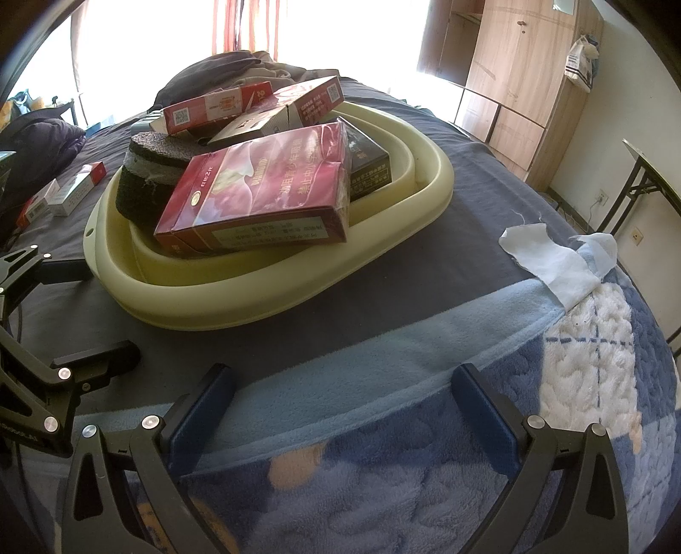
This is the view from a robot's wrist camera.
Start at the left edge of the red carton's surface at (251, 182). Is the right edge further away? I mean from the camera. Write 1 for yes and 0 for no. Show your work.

Normal (right, down, forward): x=-0.15, y=-0.47, z=-0.87
Result: 0

